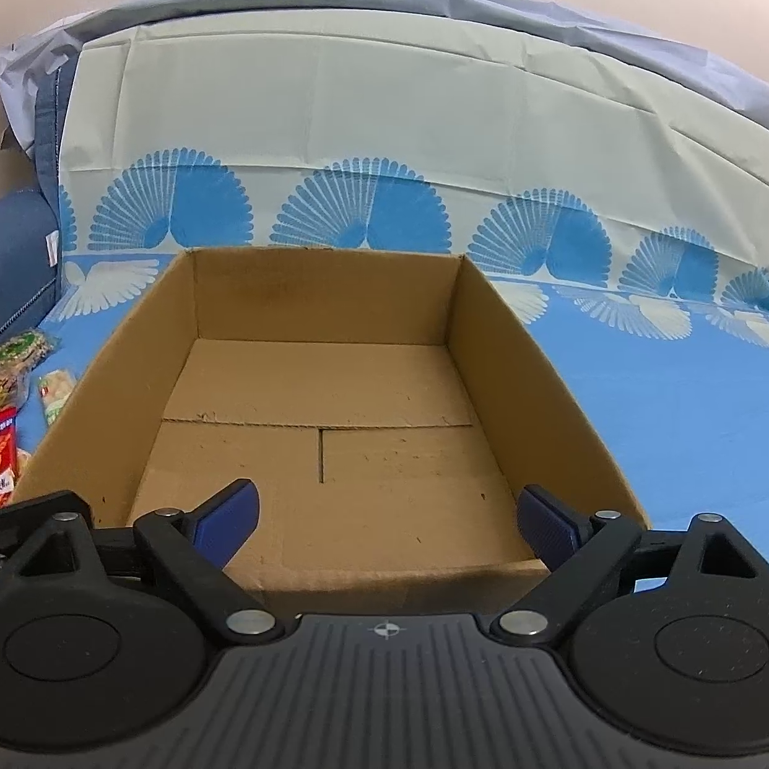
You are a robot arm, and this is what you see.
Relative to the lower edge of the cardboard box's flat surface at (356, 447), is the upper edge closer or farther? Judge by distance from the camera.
farther
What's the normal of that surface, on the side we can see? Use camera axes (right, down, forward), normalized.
(0.07, -0.80, -0.59)
